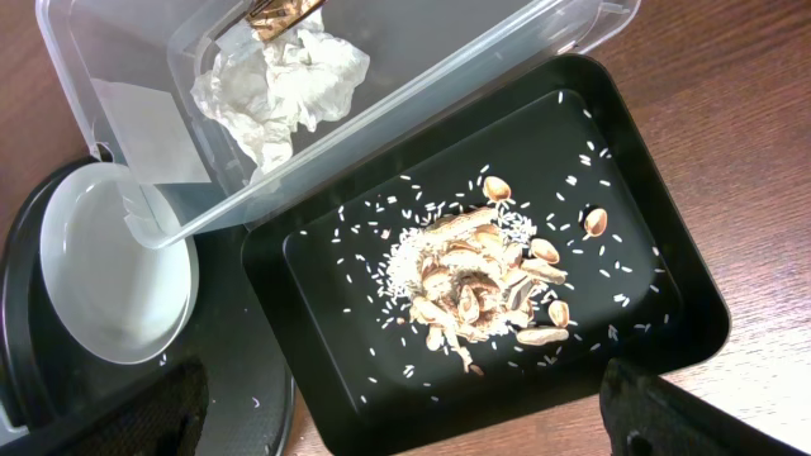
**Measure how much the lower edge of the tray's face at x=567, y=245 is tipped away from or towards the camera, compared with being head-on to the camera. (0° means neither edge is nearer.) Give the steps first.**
Normal (right, down, forward): (-0.30, 0.08, -0.95)
Result: 7 deg away from the camera

